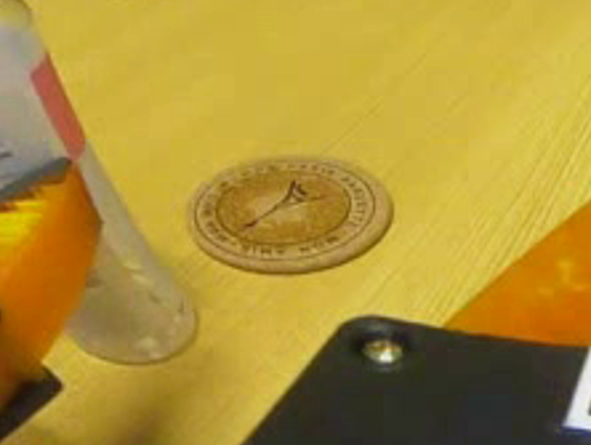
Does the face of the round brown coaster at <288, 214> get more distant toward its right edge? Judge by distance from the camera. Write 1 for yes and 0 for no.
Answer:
0
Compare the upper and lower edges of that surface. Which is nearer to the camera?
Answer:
the lower edge
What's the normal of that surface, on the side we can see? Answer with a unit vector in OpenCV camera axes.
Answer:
(-0.21, -0.78, -0.59)
